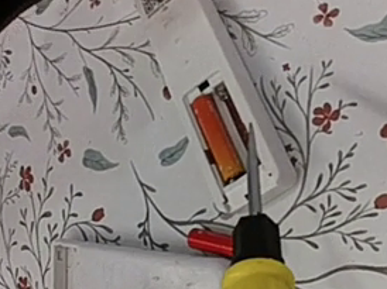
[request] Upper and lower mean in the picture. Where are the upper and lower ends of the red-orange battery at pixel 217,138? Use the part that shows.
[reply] 198,96 and 236,179
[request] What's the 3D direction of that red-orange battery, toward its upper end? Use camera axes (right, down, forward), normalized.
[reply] (-0.37, -0.85, 0.37)
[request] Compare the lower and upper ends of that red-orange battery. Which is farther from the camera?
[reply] the upper end
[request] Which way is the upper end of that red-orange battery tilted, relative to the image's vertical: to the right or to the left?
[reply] to the left
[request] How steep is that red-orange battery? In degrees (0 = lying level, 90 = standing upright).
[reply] 2°
